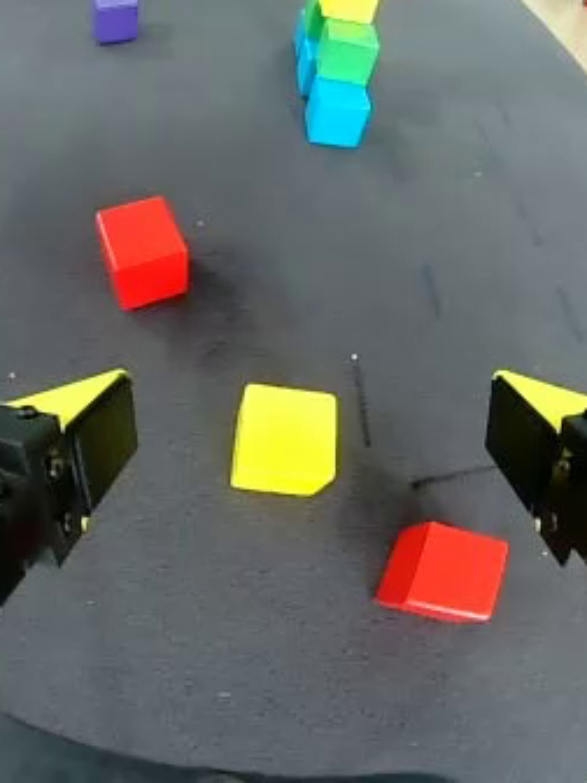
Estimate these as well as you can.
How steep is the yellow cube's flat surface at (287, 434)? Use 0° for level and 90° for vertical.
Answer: 1°
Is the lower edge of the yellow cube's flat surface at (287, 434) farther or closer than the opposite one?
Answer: closer
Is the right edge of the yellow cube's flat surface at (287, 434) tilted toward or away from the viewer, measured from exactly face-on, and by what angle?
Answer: away by 8°
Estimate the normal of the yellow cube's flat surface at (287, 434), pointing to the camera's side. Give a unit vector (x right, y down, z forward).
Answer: [0.15, -0.36, -0.92]
